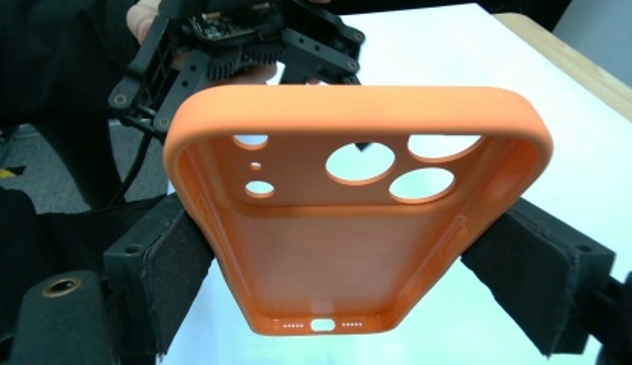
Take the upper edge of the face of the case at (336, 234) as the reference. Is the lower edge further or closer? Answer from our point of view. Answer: further
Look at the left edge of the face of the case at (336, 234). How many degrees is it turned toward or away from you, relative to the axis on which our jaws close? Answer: 1 degree toward
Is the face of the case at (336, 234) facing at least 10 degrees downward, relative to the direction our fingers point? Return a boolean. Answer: true
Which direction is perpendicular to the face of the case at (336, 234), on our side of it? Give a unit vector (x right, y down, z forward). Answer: x=0.02, y=0.77, z=-0.64
